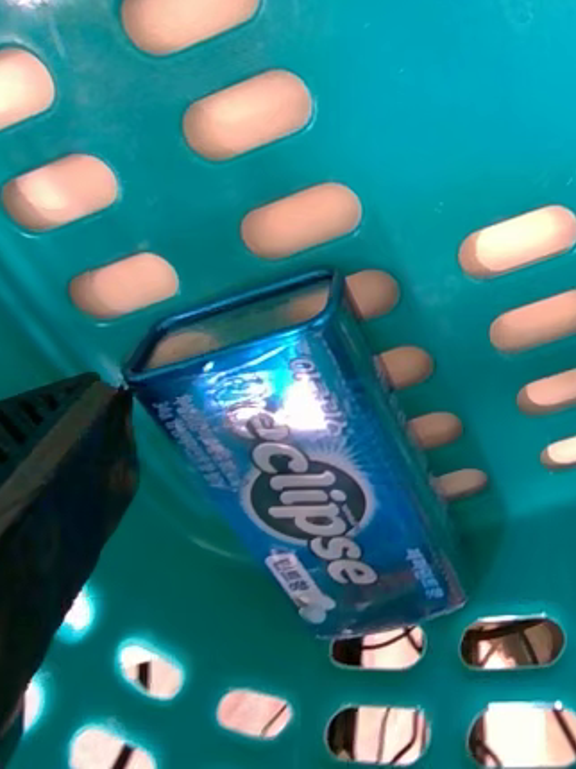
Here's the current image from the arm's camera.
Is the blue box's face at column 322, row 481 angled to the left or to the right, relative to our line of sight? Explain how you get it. Normal (right, down, forward): (-0.15, 0.57, -0.80)
Result: left
